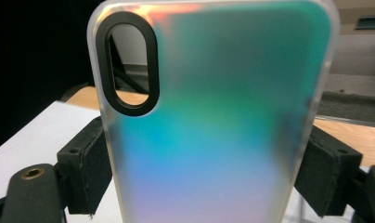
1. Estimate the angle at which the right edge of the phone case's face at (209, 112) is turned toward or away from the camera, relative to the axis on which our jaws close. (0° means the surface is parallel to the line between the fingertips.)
3° toward.
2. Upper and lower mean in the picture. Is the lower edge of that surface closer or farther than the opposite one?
Farther.
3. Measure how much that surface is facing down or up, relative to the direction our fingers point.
8° down.
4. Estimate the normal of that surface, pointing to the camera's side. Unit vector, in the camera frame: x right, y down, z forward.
x=0.00, y=0.44, z=-0.90
